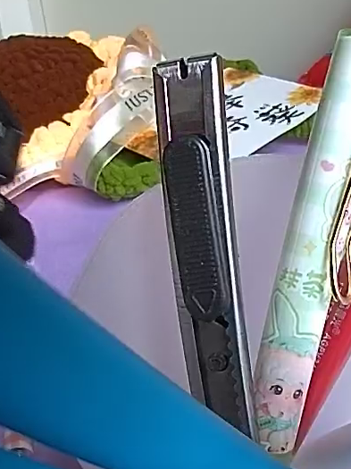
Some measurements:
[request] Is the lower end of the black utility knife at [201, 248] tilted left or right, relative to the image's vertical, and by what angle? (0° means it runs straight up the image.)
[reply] 6 degrees right
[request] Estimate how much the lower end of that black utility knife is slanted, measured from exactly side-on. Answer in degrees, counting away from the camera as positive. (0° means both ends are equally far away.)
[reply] 2
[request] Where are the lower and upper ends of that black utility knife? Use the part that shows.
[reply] [226, 439] and [187, 58]
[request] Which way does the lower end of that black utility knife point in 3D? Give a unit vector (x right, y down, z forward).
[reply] x=0.11, y=0.99, z=0.01
